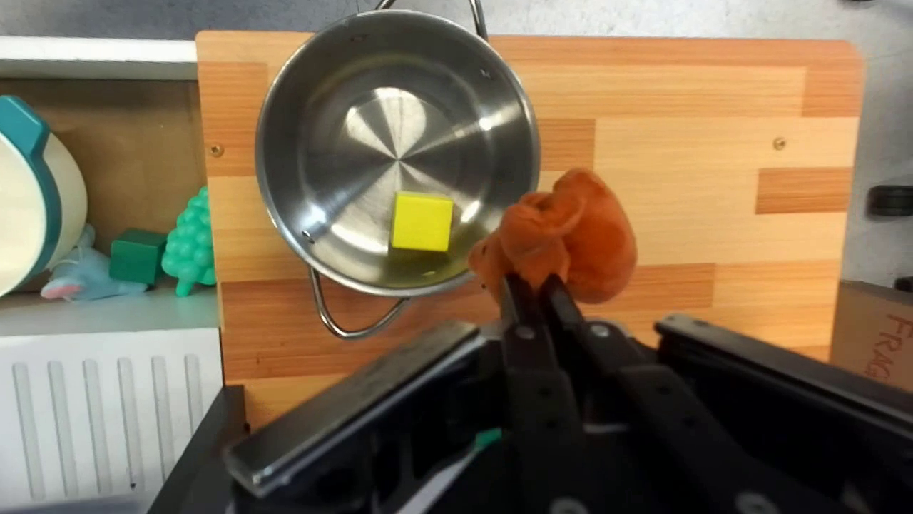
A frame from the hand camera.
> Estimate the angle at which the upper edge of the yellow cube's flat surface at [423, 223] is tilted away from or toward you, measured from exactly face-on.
11 deg toward me.
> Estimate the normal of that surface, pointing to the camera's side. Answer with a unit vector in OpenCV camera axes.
x=0.03, y=0.25, z=-0.97
